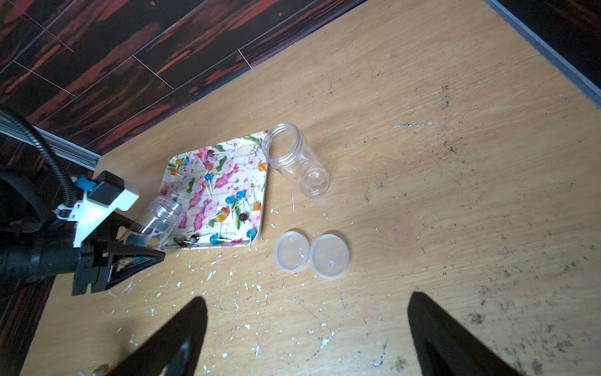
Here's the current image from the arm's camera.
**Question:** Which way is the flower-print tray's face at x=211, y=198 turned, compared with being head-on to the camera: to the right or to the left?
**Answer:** left

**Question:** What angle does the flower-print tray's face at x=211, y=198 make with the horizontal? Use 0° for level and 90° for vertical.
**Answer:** 0 deg

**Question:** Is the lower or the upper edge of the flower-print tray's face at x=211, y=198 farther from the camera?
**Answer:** upper

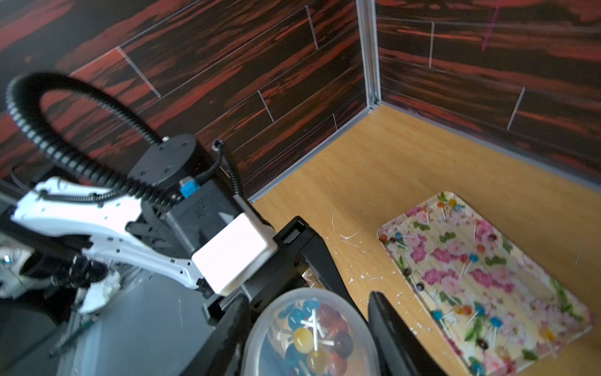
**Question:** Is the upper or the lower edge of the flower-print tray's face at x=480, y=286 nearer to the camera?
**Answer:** lower

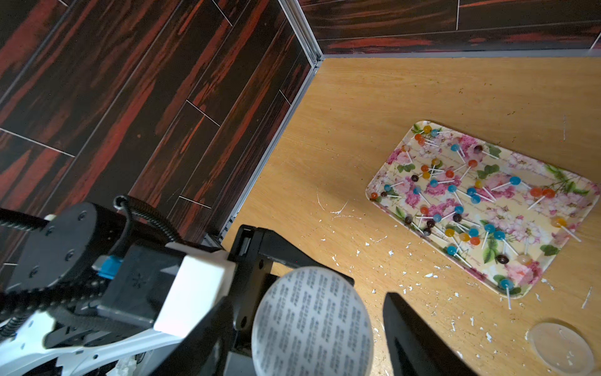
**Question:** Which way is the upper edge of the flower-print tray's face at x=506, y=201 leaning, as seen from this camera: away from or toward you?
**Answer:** away

